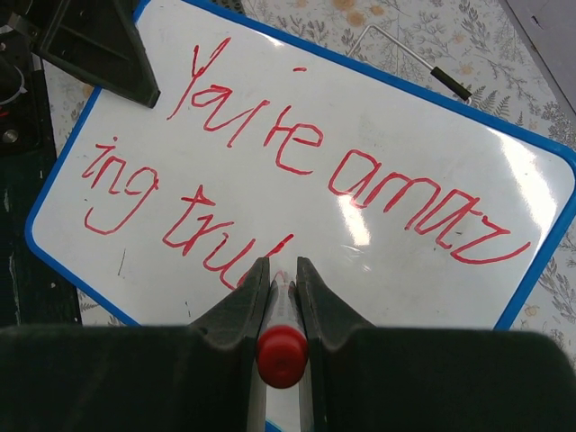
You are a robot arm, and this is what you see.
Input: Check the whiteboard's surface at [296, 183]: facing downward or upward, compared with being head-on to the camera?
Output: up
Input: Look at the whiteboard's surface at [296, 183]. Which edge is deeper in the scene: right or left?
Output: left
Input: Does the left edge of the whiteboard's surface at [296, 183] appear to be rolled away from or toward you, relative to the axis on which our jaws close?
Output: away
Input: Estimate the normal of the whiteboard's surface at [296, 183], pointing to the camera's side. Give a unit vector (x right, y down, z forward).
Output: (-0.24, -0.10, -0.97)
